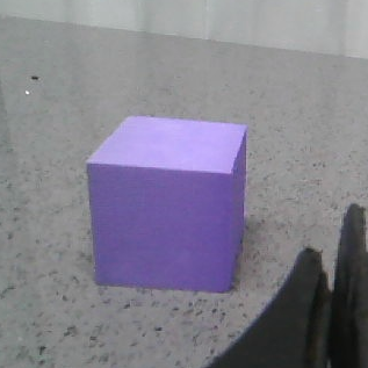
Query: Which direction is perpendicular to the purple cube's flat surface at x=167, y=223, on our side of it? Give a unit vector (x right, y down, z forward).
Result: (-0.20, 0.41, -0.89)
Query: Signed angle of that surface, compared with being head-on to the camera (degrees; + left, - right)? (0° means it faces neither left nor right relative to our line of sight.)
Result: 14
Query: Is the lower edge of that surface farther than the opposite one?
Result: Yes.
